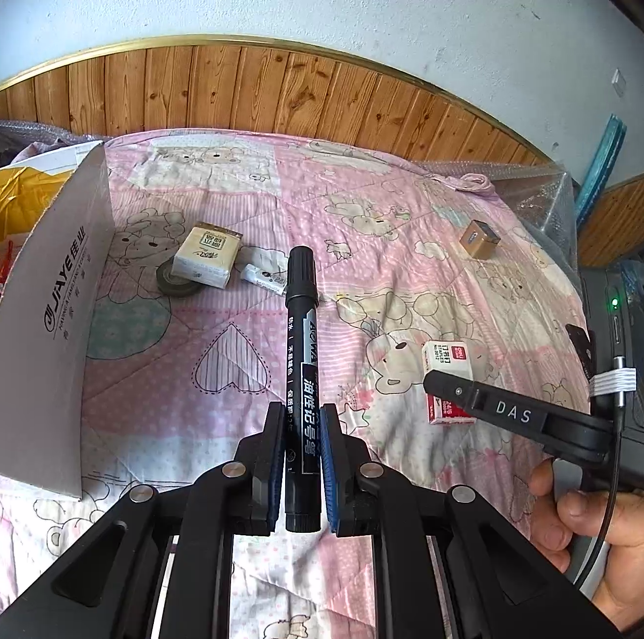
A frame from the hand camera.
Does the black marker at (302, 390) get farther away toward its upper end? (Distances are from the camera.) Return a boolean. true
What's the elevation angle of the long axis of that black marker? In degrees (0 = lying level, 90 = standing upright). 8 degrees
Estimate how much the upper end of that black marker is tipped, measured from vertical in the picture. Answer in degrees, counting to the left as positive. 1
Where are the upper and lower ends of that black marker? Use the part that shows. (301, 245) and (304, 533)
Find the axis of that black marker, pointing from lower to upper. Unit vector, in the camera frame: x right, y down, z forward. (-0.04, -0.86, 0.50)
